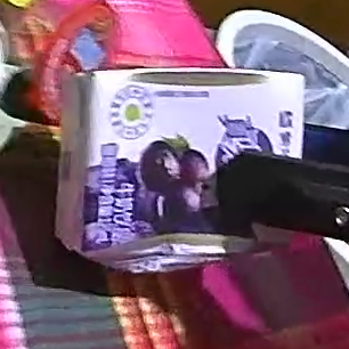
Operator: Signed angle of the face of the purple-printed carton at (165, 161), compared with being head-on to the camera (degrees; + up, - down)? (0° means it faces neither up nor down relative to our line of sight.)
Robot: -6
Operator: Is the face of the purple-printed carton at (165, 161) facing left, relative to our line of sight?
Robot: no
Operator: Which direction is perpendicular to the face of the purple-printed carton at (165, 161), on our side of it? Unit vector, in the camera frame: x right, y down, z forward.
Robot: [0.35, 0.11, -0.93]
